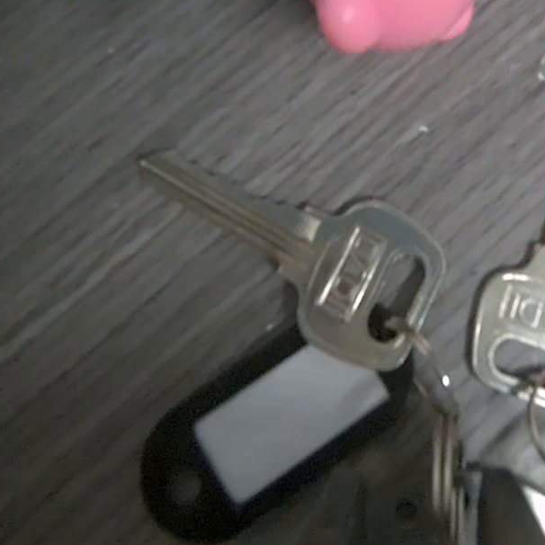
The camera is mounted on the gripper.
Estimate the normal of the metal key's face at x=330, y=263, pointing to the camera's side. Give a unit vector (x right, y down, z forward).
(-0.10, -0.02, -0.99)
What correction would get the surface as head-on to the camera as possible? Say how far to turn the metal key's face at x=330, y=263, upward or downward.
turn it downward by 2°
